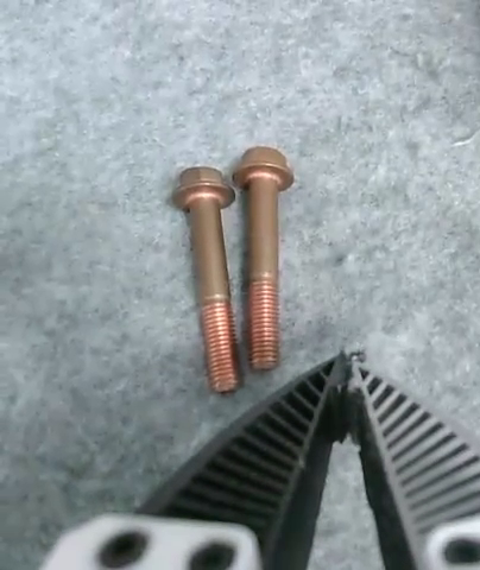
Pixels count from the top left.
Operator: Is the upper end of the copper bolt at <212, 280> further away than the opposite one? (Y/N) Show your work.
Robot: Ends: upper <199, 167>; lower <224, 392>
Axis, lower to upper (right, down, forward): [-0.11, -0.94, 0.33]
Result: Y
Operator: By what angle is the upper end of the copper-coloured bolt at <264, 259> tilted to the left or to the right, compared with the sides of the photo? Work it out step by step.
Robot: Ends: upper <263, 147>; lower <264, 369>
Result: 0°.
